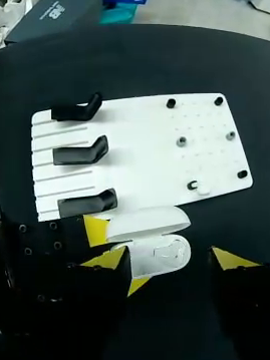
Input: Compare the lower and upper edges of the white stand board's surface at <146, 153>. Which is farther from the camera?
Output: Upper.
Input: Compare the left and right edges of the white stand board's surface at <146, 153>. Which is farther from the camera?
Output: Right.
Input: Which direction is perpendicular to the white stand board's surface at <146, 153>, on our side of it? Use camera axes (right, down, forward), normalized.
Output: x=0.09, y=-0.19, z=-0.98
